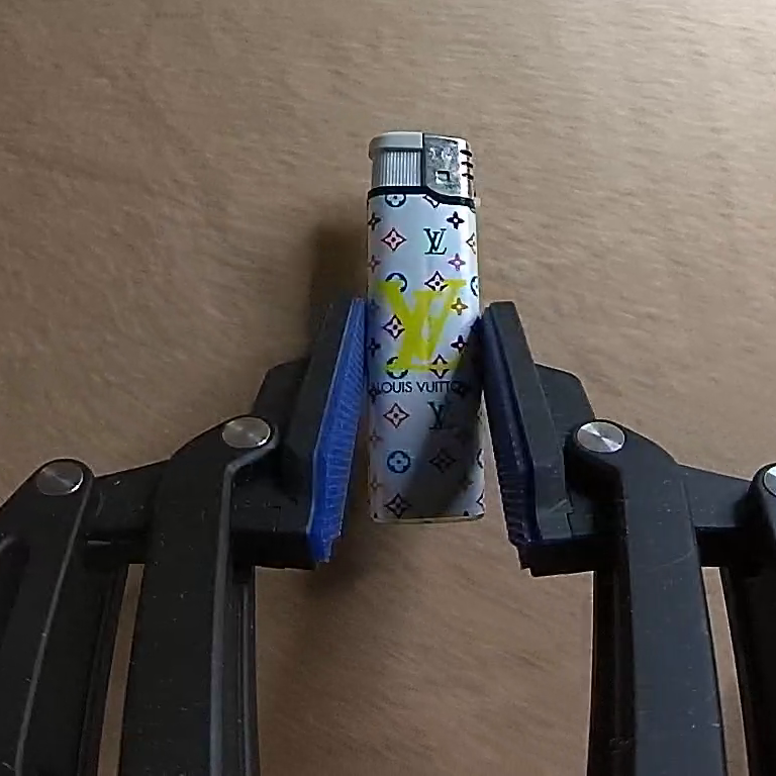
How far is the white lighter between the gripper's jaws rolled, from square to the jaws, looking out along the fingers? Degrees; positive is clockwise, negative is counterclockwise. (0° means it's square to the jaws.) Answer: 0
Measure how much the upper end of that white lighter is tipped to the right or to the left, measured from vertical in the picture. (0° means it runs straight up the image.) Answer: 0°
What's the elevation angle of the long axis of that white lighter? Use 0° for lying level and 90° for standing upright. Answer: 1°
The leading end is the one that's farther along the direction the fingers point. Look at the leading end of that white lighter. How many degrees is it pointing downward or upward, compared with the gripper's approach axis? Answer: up by 51°
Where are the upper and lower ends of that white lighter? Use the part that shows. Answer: (423, 131) and (424, 523)
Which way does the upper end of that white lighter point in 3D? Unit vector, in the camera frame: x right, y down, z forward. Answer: (0.01, -1.00, 0.04)
